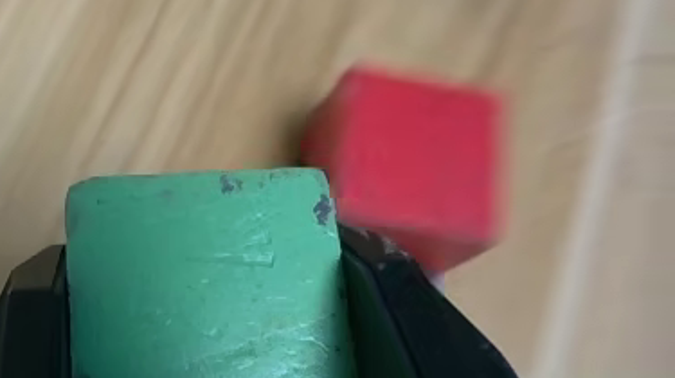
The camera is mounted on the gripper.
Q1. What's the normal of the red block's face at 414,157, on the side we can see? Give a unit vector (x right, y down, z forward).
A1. x=0.31, y=-0.32, z=-0.89

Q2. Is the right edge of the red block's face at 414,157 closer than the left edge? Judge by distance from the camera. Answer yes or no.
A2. no

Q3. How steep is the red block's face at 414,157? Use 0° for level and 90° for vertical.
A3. 1°

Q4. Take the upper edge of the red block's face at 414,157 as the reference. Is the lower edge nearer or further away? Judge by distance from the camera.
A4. nearer

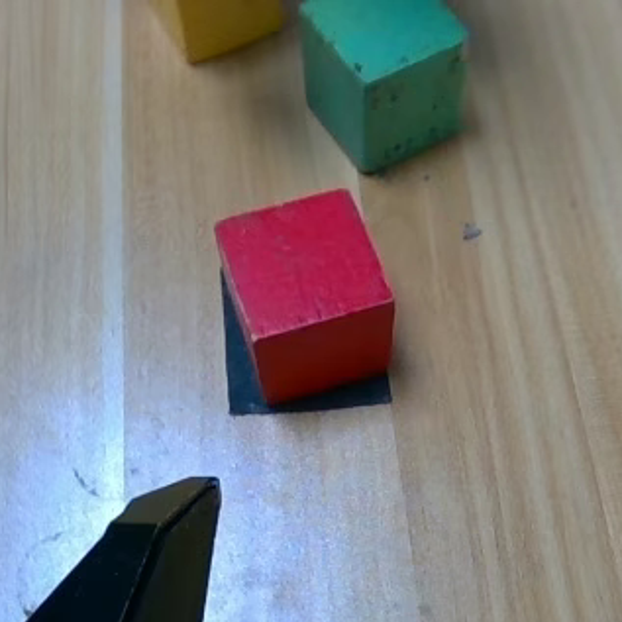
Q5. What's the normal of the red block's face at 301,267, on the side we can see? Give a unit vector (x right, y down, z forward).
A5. x=-0.05, y=-0.57, z=-0.82

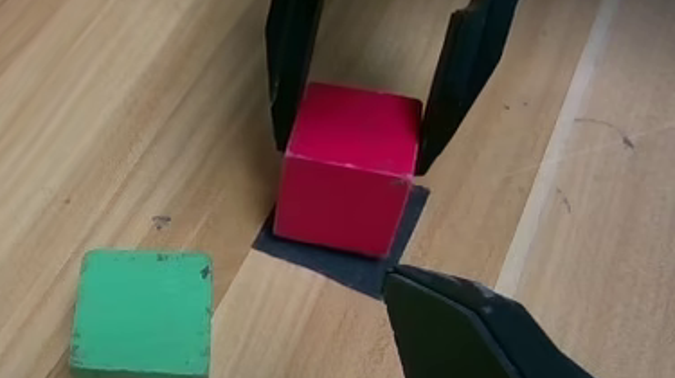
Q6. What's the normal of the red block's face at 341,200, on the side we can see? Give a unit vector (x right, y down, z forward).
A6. x=-0.13, y=0.67, z=-0.73

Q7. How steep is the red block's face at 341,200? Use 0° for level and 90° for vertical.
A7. 81°

